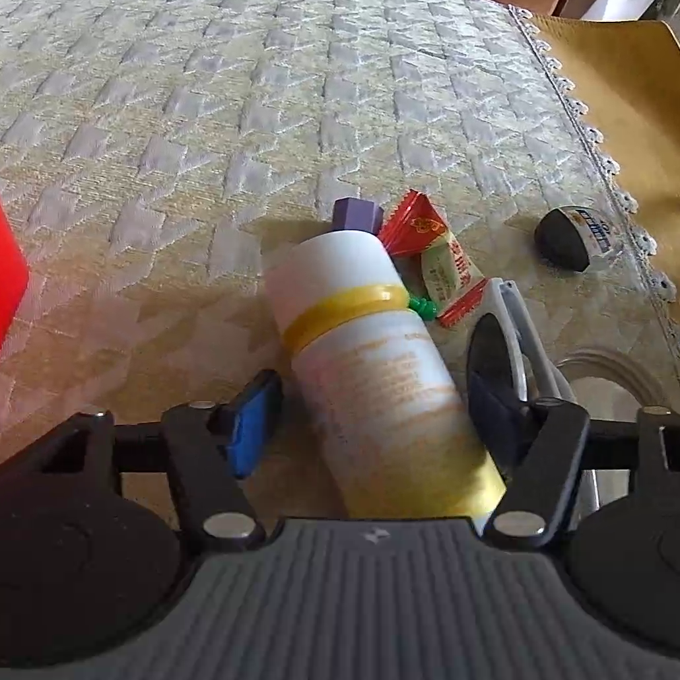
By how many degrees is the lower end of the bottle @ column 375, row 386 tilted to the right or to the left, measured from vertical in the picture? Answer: 24 degrees to the right
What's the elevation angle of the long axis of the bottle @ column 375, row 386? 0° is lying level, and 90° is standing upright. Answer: 2 degrees
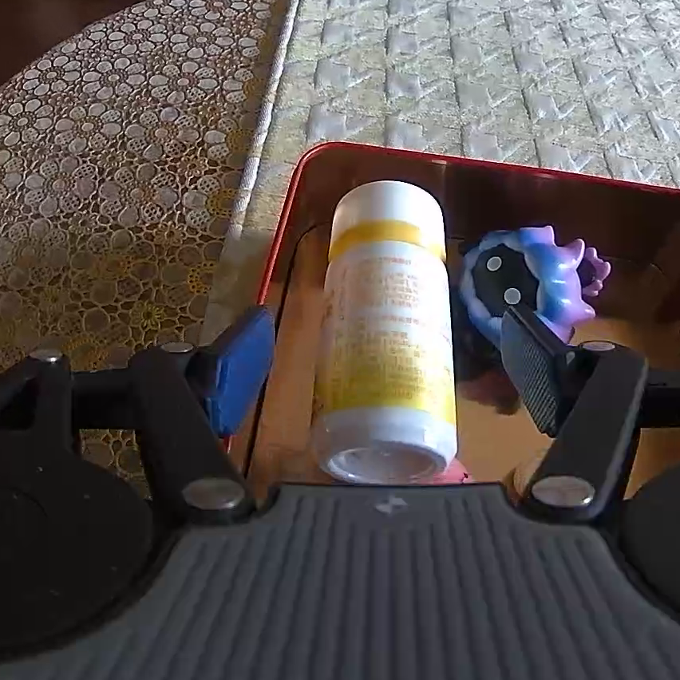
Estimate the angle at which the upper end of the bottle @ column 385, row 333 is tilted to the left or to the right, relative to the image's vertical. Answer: 1 degree to the left
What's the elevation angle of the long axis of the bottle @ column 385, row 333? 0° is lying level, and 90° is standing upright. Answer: 5 degrees
